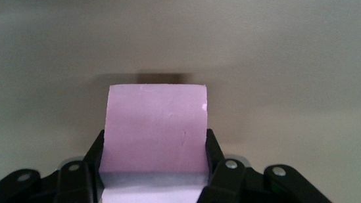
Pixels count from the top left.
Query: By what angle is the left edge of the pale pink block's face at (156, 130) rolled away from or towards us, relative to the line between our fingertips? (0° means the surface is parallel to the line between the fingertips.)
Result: 0°
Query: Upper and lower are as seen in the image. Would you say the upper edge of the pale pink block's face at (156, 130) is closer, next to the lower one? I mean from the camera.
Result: no
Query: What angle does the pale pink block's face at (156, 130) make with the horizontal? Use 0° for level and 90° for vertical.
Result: 54°
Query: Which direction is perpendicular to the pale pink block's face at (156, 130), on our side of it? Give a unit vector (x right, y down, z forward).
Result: x=0.03, y=-0.28, z=-0.96
